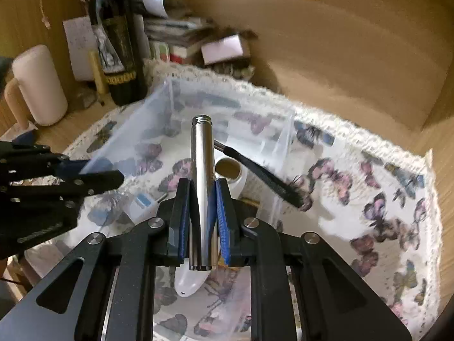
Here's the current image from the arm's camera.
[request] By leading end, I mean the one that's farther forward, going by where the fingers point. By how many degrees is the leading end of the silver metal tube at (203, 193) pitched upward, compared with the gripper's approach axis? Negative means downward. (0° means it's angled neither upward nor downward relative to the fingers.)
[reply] 39
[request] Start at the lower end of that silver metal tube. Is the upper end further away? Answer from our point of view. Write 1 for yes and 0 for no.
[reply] 1
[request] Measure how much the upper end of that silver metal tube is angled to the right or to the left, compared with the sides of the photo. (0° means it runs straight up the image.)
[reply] Left by 1°.
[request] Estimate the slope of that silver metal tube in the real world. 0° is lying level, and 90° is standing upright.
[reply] 8°.
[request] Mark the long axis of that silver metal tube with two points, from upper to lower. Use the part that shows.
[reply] (201, 115) and (204, 270)
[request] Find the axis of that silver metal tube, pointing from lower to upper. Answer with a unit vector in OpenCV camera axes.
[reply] (-0.08, -0.89, 0.44)
